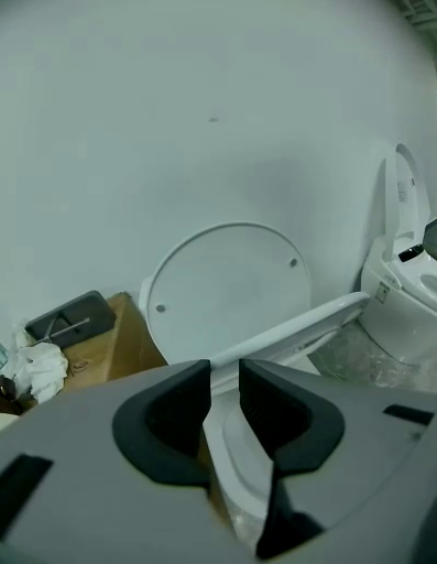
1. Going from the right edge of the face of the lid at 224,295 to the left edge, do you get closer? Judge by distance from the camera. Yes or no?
yes
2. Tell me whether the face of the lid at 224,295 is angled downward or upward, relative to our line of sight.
downward
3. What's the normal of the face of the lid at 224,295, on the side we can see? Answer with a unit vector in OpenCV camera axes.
(0.23, 0.38, -0.90)
